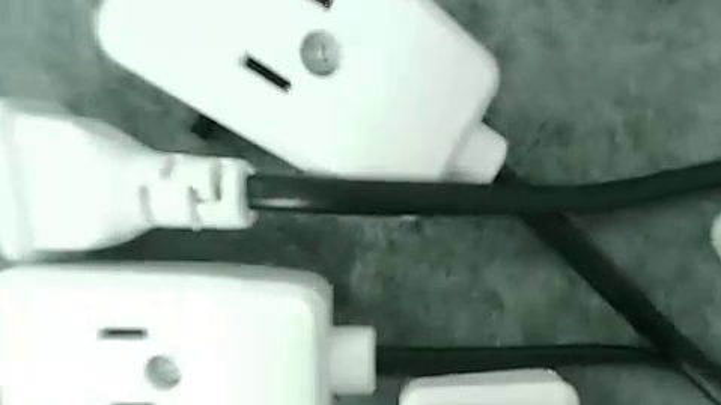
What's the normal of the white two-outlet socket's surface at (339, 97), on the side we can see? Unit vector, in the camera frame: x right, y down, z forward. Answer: x=0.16, y=0.18, z=-0.97
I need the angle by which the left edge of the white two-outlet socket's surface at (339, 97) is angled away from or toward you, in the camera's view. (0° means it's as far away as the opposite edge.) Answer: 8 degrees toward me
